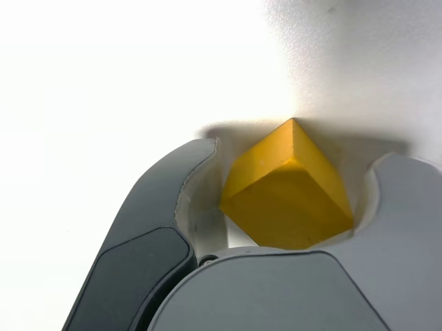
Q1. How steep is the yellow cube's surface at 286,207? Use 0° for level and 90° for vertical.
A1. 4 degrees

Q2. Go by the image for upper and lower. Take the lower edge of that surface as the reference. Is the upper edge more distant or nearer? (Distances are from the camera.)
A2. Nearer

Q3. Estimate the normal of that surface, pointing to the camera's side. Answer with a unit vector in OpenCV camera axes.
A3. x=-0.16, y=0.51, z=-0.84

